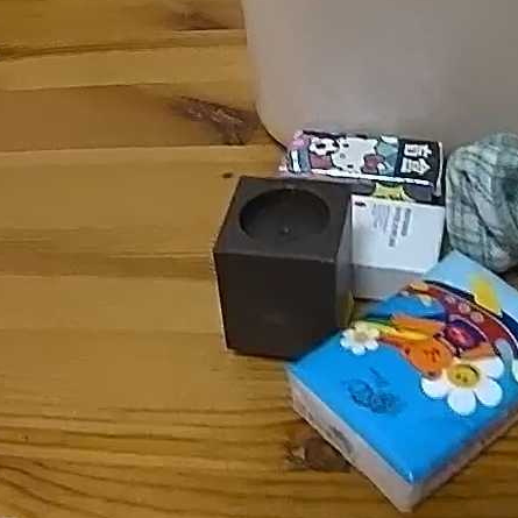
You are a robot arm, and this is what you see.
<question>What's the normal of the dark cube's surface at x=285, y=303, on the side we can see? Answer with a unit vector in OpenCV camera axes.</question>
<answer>x=-0.25, y=0.69, z=-0.68</answer>
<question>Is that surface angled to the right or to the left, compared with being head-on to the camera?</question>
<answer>Left.</answer>
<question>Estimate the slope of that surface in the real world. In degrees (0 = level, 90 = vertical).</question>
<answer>89 degrees.</answer>
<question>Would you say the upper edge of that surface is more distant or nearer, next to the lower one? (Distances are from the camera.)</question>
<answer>Nearer.</answer>
